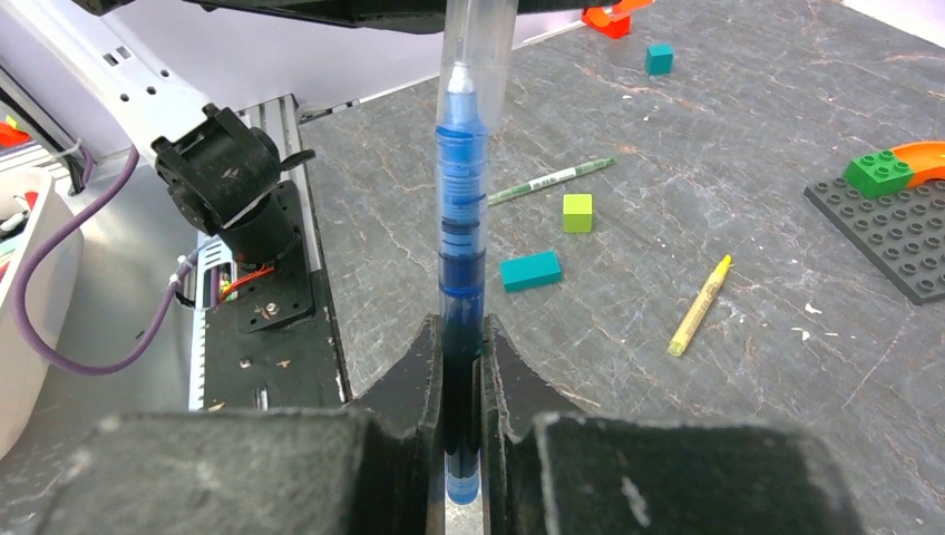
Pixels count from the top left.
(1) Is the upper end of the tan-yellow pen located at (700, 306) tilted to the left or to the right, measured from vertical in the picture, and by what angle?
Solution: 30° right
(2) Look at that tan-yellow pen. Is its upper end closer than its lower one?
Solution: no
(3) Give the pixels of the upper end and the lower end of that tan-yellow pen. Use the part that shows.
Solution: (729, 256) and (672, 354)
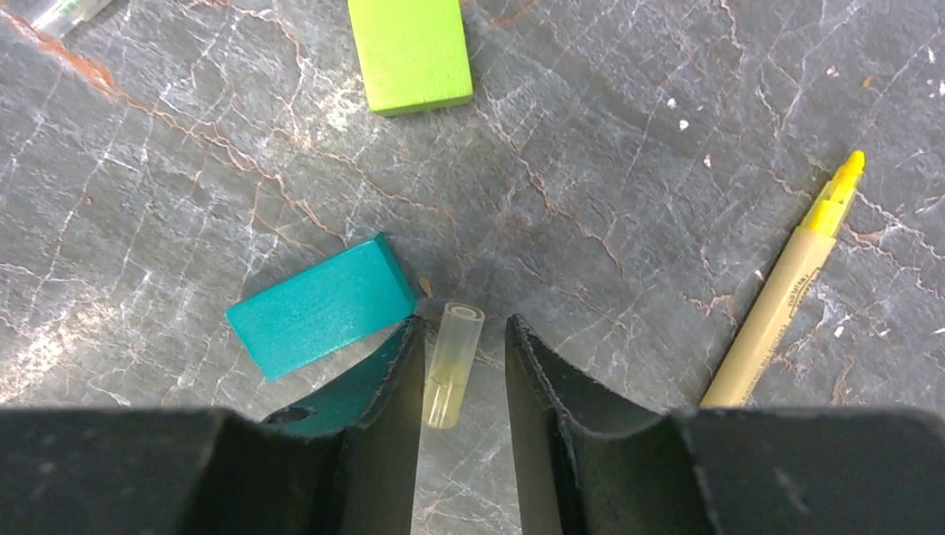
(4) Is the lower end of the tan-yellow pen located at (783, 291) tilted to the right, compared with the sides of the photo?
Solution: no
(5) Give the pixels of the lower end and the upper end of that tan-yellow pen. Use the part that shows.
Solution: (715, 415) and (860, 150)
